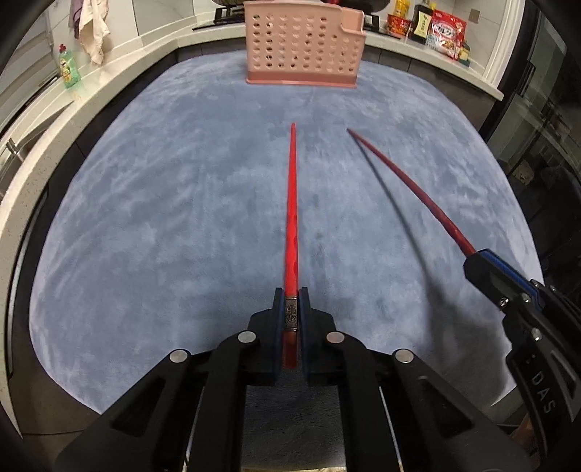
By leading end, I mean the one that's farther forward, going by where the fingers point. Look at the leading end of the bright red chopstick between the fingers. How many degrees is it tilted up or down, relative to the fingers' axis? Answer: 40 degrees up
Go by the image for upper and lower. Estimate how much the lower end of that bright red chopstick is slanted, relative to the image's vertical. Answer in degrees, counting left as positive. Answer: 0
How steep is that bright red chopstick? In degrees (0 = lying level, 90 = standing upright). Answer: 6 degrees
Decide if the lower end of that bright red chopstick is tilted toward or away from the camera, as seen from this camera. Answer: Toward
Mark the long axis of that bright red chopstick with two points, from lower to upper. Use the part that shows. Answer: 291,368 and 292,123
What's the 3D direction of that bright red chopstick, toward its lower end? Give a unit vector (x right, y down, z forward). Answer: x=-0.01, y=0.82, z=-0.57
